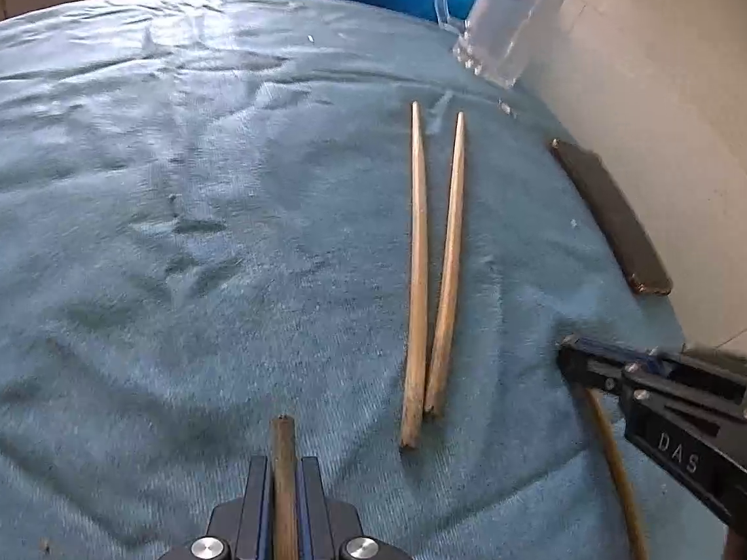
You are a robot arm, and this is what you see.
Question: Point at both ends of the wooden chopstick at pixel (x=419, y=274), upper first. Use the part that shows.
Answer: (x=413, y=101) and (x=407, y=447)

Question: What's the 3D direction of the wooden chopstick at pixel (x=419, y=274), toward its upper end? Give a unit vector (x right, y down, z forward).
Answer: [0.09, -0.79, 0.60]

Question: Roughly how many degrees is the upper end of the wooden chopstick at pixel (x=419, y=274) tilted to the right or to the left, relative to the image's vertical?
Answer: 1 deg right

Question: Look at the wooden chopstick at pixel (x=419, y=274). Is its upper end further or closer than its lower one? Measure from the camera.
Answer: further

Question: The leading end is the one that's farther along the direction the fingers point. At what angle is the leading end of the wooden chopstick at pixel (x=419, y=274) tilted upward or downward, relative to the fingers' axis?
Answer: 51 deg up

